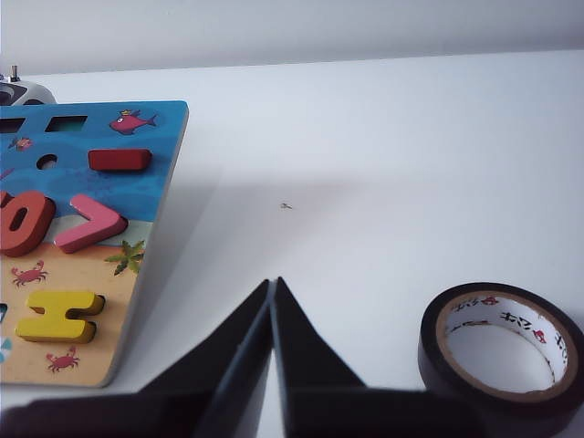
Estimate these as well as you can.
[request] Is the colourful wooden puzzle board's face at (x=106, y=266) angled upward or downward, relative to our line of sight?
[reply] upward
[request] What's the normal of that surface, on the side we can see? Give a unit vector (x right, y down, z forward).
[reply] x=-0.06, y=-0.53, z=-0.84
